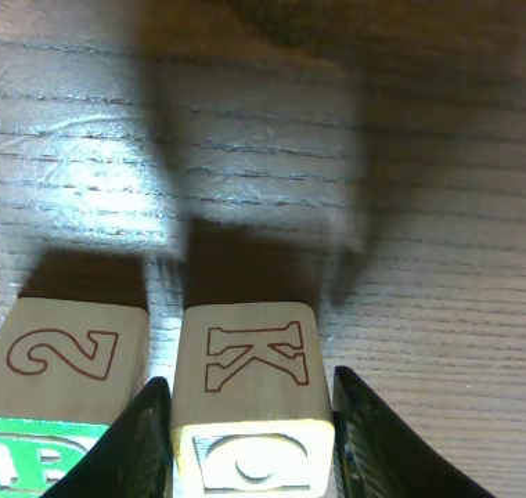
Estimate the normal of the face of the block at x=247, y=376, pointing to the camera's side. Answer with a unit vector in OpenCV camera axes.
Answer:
[0.03, -0.76, -0.64]
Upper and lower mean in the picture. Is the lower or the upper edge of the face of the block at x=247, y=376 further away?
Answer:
upper
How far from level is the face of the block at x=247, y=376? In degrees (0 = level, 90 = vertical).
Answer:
86°
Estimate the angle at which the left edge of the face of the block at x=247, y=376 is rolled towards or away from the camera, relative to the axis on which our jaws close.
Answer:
0°
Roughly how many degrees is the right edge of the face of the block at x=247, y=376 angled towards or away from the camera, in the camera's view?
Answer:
0°
